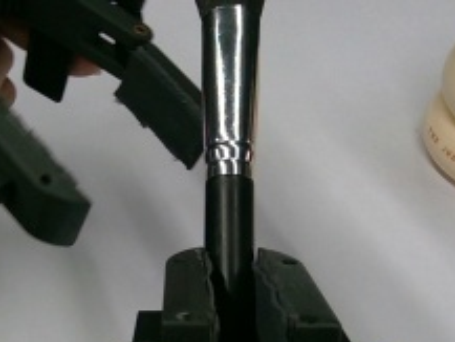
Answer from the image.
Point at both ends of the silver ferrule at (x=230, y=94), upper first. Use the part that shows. (x=232, y=5) and (x=228, y=175)
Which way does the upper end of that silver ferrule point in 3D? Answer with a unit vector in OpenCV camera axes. x=0.02, y=-0.97, z=0.26
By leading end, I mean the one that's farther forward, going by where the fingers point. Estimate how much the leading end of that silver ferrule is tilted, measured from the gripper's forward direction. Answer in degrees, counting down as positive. -67
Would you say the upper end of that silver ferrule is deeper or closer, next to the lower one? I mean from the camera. deeper
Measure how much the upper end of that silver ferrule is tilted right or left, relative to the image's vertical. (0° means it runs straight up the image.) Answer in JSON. {"direction": "right", "degrees": 1}
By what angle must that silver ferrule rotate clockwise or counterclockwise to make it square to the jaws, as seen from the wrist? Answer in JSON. {"turn": "counterclockwise", "degrees": 2}
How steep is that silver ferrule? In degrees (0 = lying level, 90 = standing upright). 30 degrees
